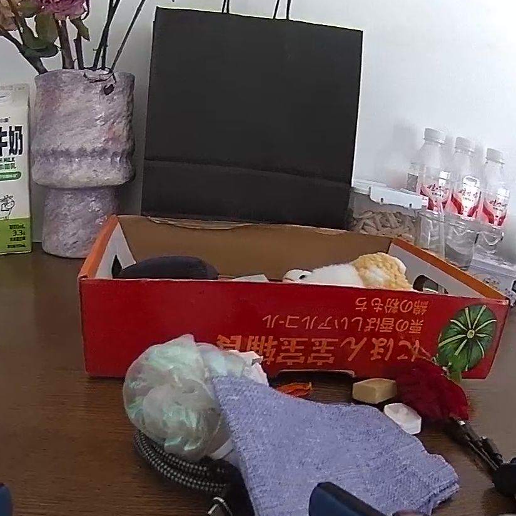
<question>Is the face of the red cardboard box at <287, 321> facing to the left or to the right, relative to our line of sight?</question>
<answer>to the right</answer>
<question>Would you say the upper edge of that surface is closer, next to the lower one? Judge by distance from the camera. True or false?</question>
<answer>true</answer>
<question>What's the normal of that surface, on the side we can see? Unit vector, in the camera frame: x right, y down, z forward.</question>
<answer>x=0.19, y=0.31, z=-0.93</answer>
